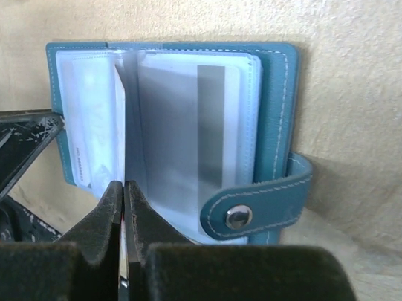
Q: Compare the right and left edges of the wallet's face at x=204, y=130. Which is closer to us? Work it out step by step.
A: Normal (right, down, forward): x=-0.57, y=0.33, z=-0.75
Result: right
